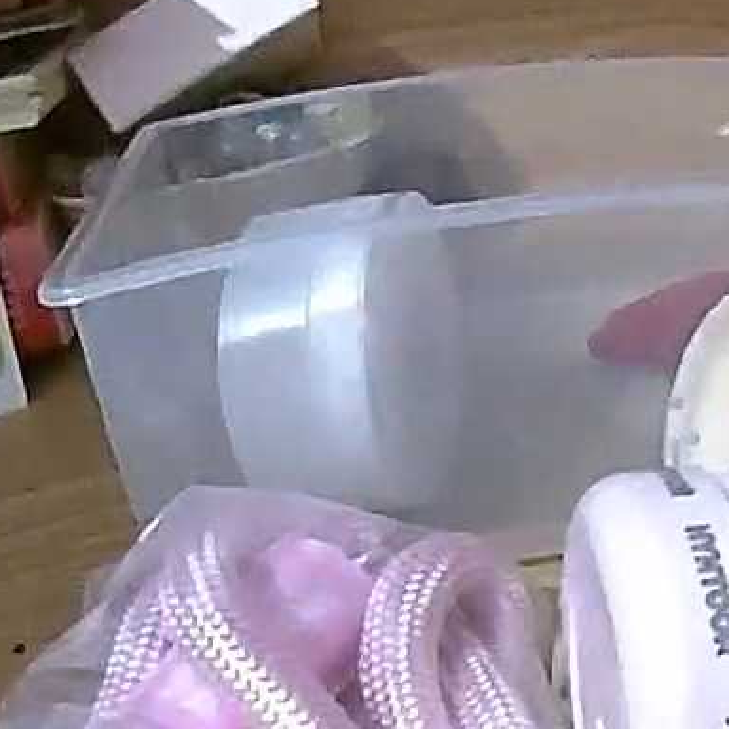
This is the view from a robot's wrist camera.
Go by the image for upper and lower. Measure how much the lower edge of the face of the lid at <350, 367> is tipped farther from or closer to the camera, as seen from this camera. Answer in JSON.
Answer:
{"direction": "farther", "degrees": 26}
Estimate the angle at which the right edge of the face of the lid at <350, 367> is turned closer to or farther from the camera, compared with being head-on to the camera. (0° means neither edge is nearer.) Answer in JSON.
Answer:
{"direction": "farther", "degrees": 5}
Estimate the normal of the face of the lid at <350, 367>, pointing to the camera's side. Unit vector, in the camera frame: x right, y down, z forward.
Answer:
[0.08, 0.44, -0.89]
